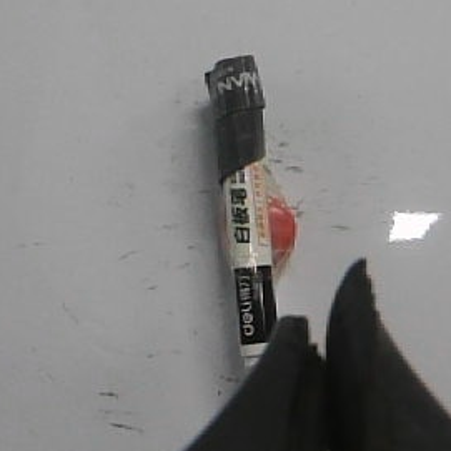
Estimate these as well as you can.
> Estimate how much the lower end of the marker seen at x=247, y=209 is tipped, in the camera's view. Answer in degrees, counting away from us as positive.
-2
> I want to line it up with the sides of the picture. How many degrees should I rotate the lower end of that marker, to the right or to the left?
Turn it left by 5 deg.
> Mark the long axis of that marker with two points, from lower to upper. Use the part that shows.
x=259, y=364 and x=234, y=56
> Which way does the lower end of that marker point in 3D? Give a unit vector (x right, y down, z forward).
[0.08, 1.00, -0.01]
